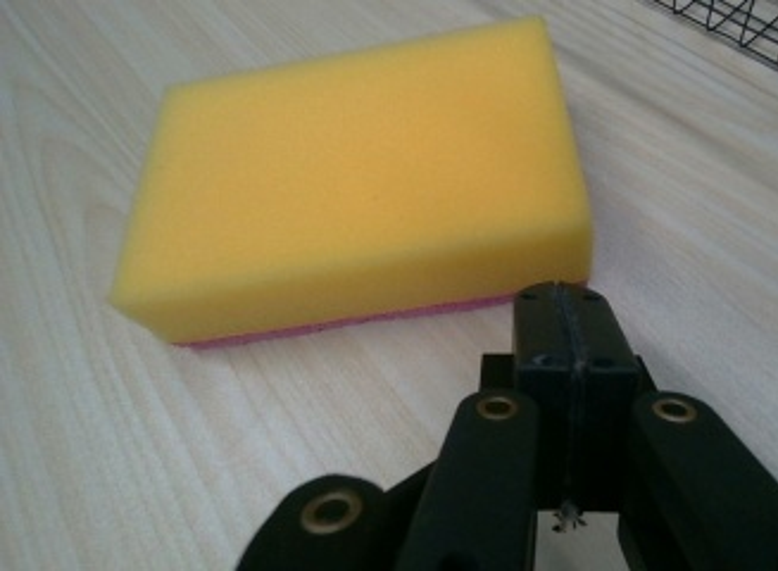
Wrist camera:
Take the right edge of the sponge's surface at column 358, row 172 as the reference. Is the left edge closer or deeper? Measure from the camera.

deeper

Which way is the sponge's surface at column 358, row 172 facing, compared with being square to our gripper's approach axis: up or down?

up

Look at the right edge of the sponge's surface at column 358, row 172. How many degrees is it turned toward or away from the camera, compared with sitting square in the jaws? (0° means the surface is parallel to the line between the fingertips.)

8° toward

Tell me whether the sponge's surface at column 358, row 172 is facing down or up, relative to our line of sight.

up

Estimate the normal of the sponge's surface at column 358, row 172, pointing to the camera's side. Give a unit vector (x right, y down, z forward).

[-0.31, -0.43, -0.85]

